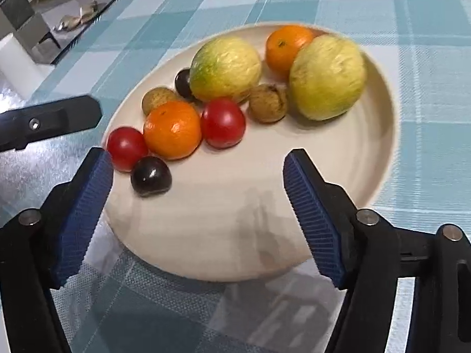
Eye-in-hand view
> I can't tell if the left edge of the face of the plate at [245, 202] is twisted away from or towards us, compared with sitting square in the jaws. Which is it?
away
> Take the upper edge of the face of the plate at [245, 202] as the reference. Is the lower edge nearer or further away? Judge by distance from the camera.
nearer
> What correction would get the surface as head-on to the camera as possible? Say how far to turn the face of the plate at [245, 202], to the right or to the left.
turn it right by 17 degrees
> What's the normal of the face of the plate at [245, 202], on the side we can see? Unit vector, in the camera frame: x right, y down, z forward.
[-0.29, -0.49, -0.82]
